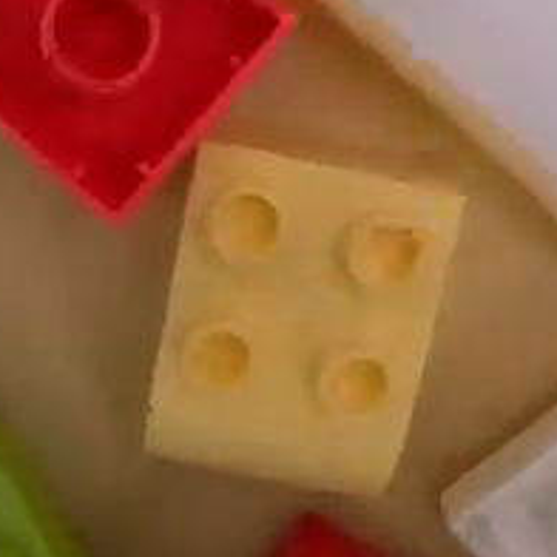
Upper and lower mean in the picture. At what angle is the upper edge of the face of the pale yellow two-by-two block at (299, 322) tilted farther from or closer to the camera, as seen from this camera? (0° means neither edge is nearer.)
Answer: closer by 20 degrees
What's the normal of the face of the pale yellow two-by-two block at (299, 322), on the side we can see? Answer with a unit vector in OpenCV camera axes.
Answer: (0.01, 0.31, -0.95)
